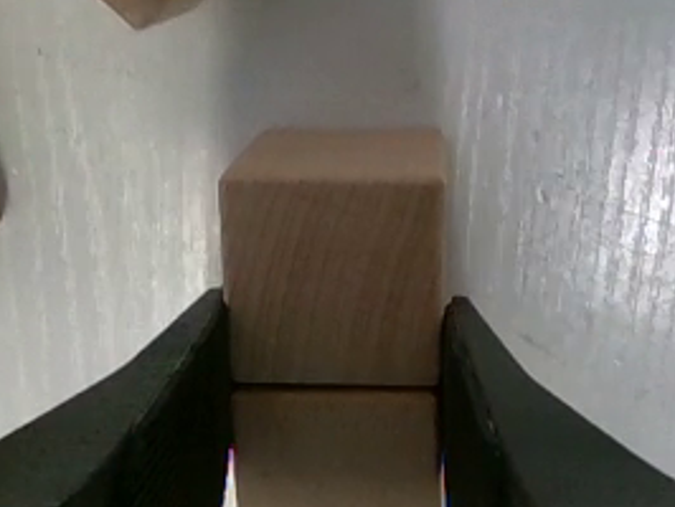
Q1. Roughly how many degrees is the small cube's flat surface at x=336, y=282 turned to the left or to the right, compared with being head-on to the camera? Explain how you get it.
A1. Normal (right, down, forward): x=-0.10, y=0.31, z=-0.95
Result: To the left by 6°

